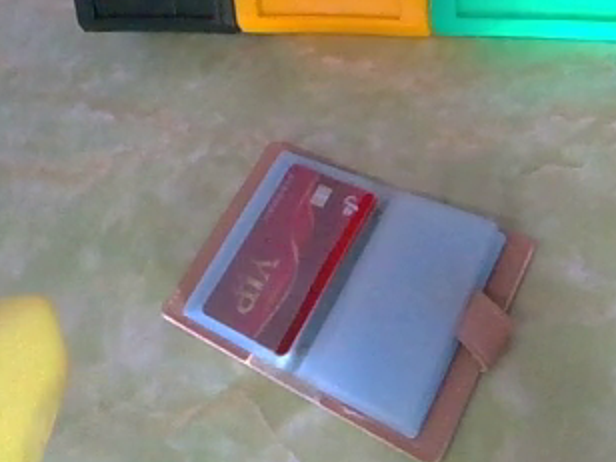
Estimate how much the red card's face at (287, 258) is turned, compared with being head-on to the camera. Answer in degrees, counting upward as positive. 25
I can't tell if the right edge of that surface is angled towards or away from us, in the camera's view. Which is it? Towards
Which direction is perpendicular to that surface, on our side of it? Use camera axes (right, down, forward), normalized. (-0.39, -0.41, -0.83)
